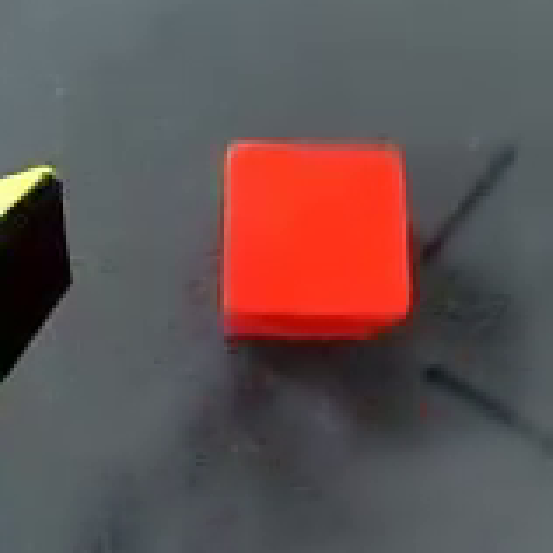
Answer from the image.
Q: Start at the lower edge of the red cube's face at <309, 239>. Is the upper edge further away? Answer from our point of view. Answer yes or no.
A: Yes
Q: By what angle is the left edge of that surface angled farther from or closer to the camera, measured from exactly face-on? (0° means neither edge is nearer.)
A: Closer by 7°
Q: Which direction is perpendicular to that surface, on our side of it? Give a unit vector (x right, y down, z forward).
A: (0.08, -0.21, -0.97)
